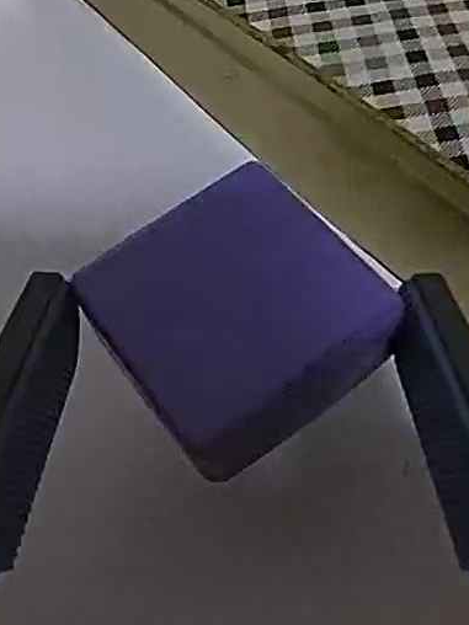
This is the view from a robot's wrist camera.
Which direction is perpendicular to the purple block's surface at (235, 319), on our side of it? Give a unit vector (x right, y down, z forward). (-0.09, -0.36, -0.93)
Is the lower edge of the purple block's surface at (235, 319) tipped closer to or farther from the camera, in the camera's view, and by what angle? closer to the camera by 20 deg
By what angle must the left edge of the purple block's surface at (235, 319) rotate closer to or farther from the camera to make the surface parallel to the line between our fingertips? turn it closer to the camera by 5 deg
